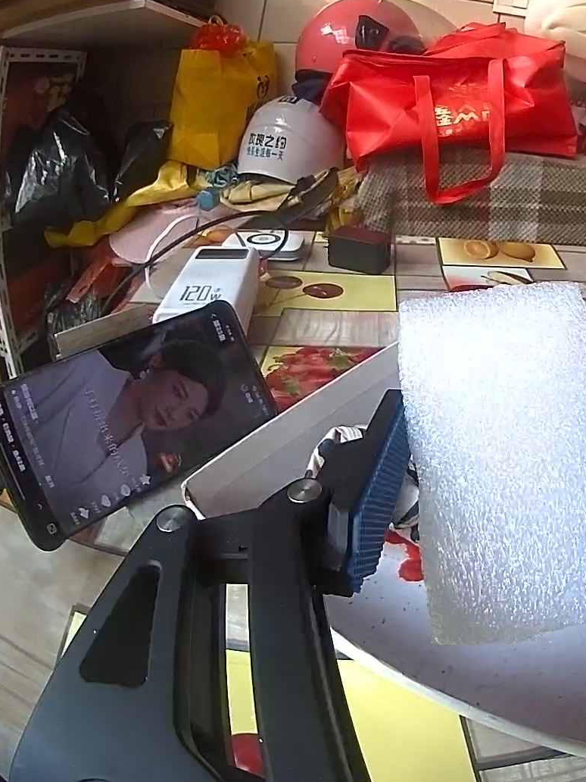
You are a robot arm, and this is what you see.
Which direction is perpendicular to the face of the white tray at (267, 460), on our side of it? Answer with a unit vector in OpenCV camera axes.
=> (0.69, 0.11, -0.71)
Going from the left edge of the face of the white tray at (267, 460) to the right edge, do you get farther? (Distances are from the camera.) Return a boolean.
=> true
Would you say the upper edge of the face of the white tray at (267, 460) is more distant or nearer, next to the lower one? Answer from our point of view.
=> nearer
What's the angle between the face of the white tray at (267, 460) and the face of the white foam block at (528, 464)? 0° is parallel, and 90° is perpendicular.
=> 71 degrees
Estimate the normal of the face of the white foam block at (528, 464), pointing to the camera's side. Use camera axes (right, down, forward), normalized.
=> (-0.38, -0.31, -0.87)
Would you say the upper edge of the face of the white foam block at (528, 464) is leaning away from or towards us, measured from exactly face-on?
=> away
